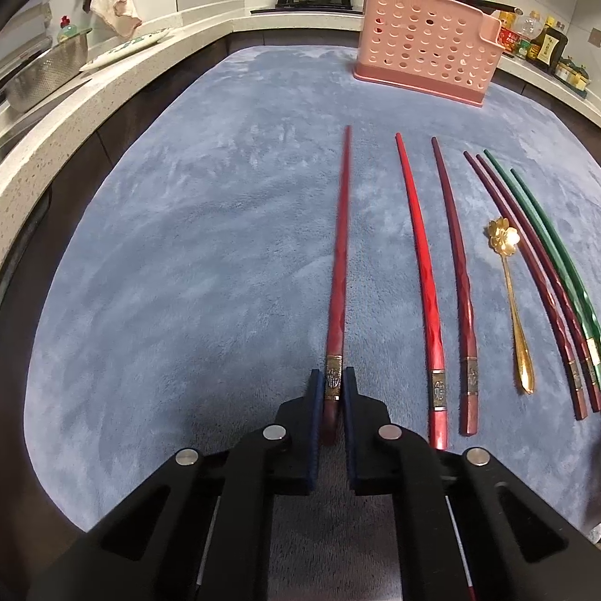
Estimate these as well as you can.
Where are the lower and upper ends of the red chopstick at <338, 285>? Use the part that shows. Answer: <328, 445> and <347, 125>
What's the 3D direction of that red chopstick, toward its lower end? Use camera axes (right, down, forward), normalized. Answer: (-0.11, 0.90, -0.43)
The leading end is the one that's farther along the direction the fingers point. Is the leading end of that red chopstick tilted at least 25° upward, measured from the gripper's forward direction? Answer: Yes
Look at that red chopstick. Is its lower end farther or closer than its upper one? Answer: Closer
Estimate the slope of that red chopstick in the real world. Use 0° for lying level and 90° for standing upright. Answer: 0°
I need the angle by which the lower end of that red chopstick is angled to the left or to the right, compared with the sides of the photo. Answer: 3° left
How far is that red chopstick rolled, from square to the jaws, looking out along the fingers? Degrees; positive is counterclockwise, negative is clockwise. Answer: -5
